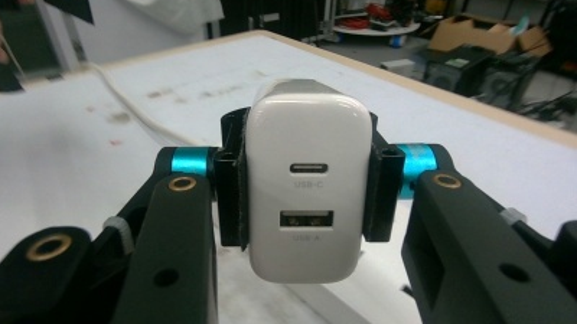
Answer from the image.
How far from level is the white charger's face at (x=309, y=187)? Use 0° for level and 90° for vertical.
70°
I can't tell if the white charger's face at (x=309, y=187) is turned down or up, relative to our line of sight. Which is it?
down
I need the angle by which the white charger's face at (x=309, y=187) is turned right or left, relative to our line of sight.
7° right
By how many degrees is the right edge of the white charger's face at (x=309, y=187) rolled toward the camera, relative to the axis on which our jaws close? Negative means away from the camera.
1
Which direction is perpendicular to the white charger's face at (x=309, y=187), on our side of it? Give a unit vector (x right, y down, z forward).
x=0.05, y=0.30, z=-0.95
